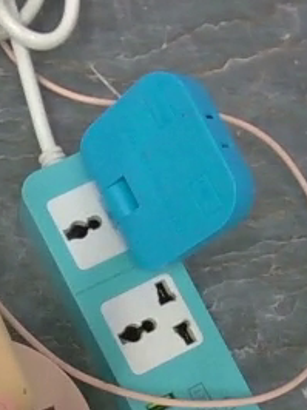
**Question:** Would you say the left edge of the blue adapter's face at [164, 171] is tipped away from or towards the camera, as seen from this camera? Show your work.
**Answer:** Normal (right, down, forward): x=-0.56, y=0.07, z=-0.83
Result: Away

